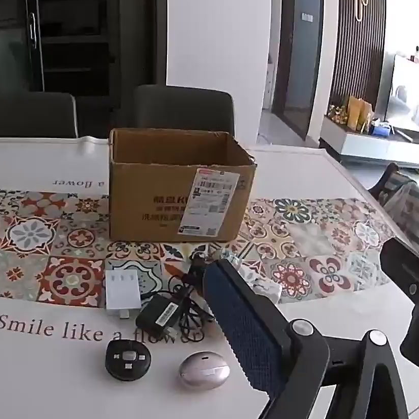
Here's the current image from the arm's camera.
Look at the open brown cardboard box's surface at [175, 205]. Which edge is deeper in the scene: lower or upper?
The lower edge.

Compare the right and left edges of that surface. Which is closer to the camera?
The left edge.

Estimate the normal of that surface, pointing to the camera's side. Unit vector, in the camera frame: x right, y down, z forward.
(0.22, 0.58, -0.78)

